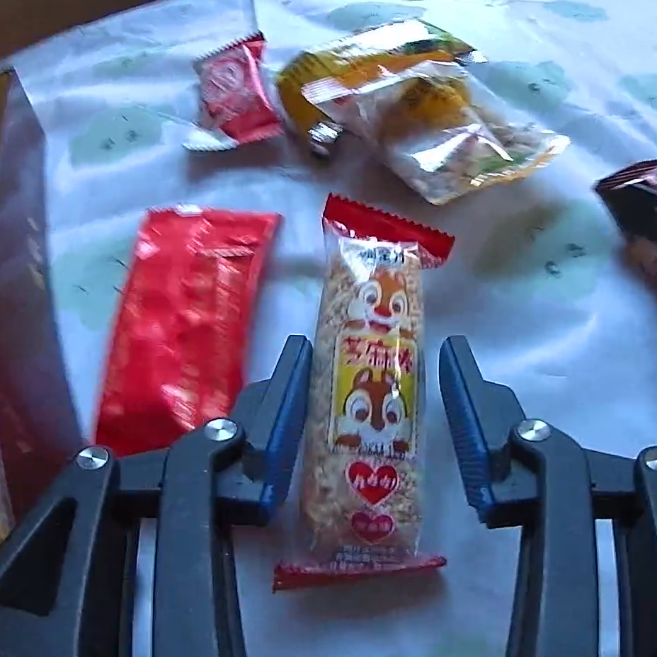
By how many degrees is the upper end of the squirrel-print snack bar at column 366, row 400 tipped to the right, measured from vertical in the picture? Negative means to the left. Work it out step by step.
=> Ends: upper column 378, row 198; lower column 354, row 597
Result: 3
